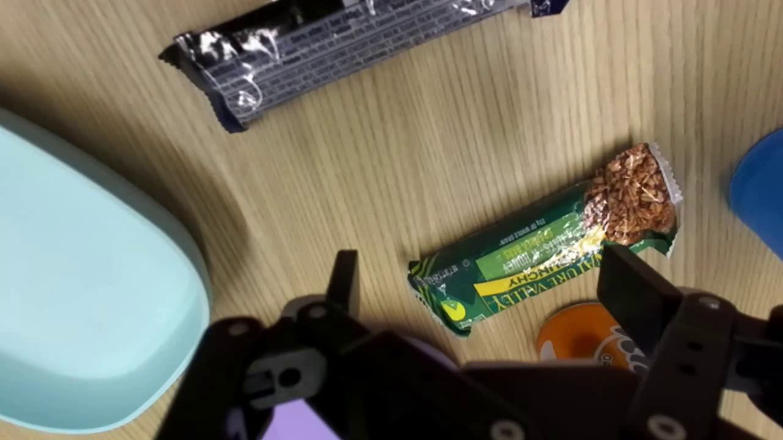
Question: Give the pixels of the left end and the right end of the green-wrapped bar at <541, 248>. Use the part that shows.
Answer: <423, 310> and <678, 177>

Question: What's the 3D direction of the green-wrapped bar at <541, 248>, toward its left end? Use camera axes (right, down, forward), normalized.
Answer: (-0.84, 0.49, 0.22)

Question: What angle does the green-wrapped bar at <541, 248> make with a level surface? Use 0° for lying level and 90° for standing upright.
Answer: 3°

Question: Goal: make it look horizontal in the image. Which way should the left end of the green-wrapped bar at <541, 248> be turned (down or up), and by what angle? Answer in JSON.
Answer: {"turn": "up", "degrees": 28}

